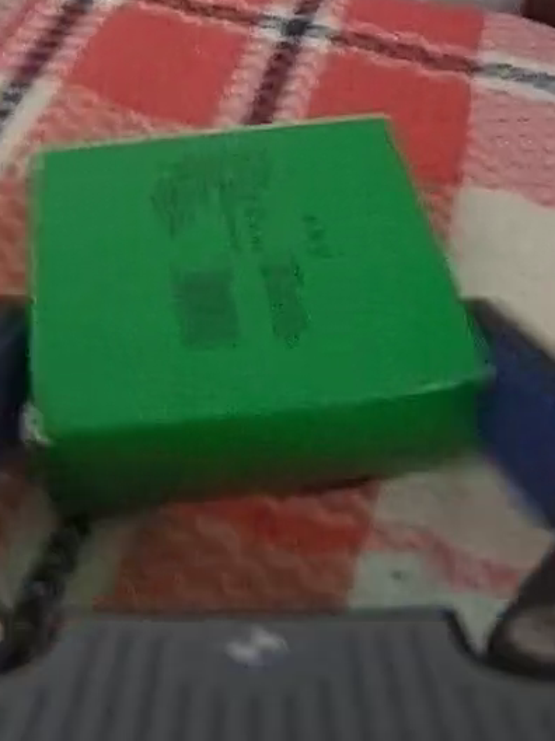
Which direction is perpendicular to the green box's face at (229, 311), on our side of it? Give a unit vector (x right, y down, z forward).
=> (0.04, -0.61, -0.79)
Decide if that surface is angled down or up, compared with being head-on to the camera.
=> up
